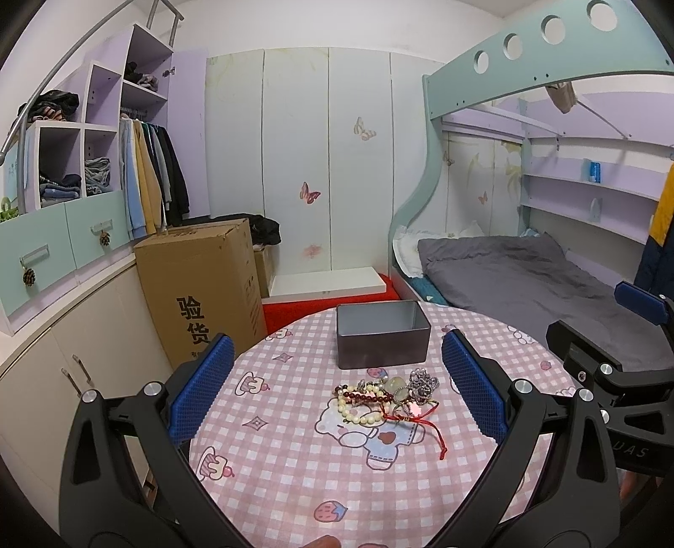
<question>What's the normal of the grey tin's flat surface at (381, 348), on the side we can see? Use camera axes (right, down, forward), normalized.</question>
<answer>(0.01, 0.37, -0.93)</answer>
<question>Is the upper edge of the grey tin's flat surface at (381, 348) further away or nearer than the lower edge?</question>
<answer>nearer</answer>
